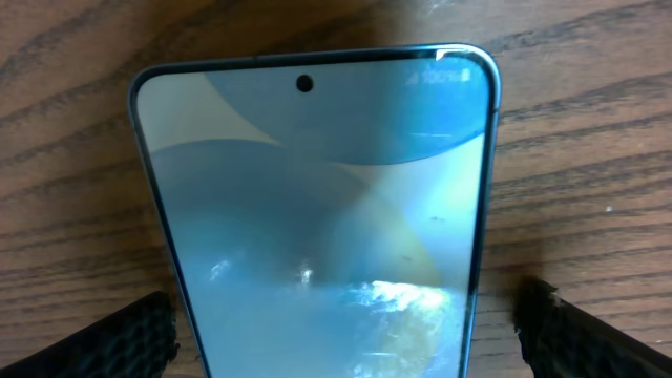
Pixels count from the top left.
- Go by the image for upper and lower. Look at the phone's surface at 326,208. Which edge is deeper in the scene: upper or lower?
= The lower edge
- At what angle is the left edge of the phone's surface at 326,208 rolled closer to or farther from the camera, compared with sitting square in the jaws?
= 2° farther from the camera
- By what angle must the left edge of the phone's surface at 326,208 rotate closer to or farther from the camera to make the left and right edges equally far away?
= Turn it 4° closer to the camera
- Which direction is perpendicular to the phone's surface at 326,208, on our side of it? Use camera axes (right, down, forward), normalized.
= [-0.04, 0.37, -0.93]
